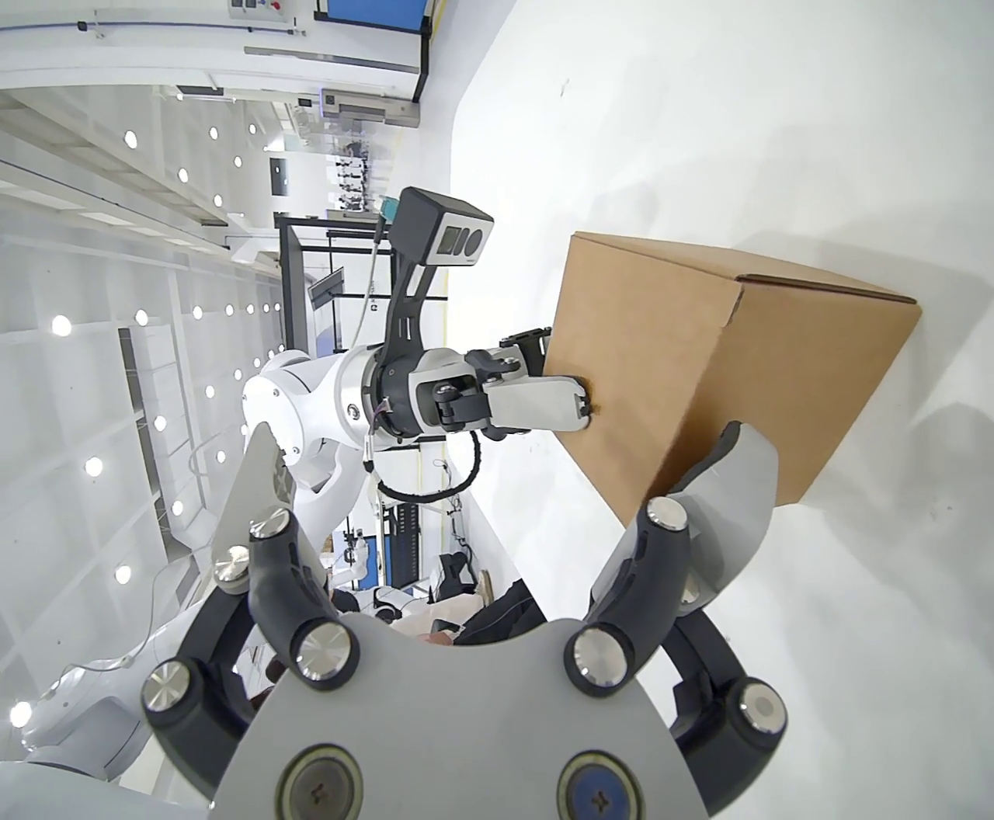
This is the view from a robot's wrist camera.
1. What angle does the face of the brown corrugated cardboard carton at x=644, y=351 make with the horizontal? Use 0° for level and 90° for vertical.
2°
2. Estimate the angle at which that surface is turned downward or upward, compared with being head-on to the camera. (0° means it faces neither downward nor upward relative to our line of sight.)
0°
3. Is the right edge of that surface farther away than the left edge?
nope
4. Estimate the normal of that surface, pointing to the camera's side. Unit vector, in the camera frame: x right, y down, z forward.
x=-0.92, y=0.07, z=-0.37
